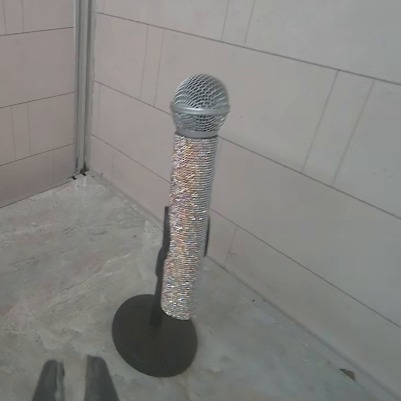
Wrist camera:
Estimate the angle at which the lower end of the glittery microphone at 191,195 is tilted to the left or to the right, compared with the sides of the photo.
7° to the left.
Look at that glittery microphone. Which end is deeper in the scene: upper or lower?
The lower end.
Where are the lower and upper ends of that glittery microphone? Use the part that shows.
176,318 and 205,74
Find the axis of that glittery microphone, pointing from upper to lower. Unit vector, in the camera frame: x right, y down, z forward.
(-0.13, 0.89, 0.43)
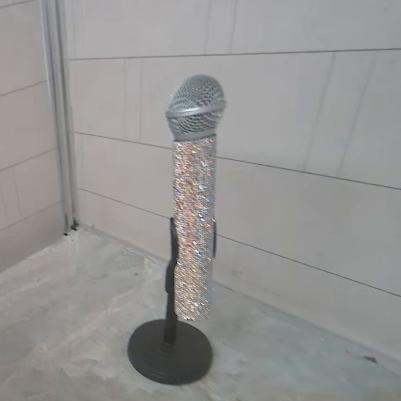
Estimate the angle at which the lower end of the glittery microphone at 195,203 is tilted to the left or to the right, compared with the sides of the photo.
0°.
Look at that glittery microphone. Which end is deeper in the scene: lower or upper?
The lower end.
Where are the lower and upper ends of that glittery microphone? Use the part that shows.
194,320 and 195,75
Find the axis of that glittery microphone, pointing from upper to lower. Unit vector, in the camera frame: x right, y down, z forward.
(0.03, 0.95, 0.30)
